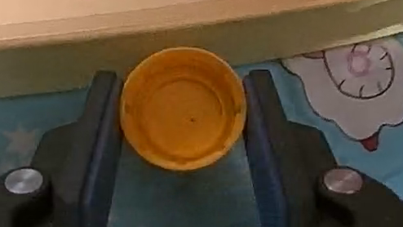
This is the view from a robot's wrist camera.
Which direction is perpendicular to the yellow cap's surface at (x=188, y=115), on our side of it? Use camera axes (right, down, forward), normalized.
[0.16, -0.09, -0.98]

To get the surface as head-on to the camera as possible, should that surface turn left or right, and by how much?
Turn it left by 8 deg.

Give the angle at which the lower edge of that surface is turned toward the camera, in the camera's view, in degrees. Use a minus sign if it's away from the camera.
5

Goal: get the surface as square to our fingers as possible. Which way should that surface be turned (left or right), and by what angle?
Turn it left by 8 deg.

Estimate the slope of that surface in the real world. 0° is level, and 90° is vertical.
17 deg.

